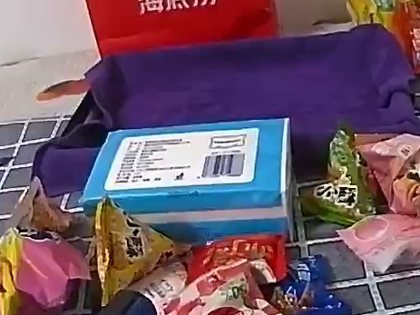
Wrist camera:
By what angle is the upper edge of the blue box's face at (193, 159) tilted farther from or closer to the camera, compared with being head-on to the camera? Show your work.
Normal (right, down, forward): x=-0.19, y=-0.77, z=-0.61
Result: Farther from the camera by 52 degrees
